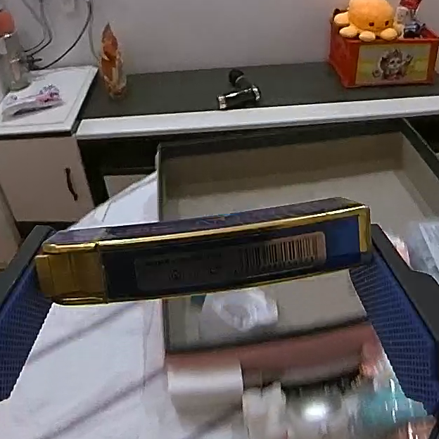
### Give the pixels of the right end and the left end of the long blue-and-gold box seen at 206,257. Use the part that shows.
373,226 and 37,274

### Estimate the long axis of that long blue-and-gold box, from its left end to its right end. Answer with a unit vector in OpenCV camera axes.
[0.99, -0.15, 0.08]

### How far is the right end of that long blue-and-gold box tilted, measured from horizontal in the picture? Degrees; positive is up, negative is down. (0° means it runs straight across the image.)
8

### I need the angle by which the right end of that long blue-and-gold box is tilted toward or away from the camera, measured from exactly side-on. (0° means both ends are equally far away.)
Away from the camera by 2 degrees.

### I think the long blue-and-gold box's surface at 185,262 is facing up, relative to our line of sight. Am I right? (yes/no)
No.

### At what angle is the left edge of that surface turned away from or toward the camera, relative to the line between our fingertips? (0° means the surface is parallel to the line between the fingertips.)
Toward the camera by 3 degrees.

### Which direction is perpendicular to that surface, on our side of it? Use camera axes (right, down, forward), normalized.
[0.11, 0.17, -0.98]

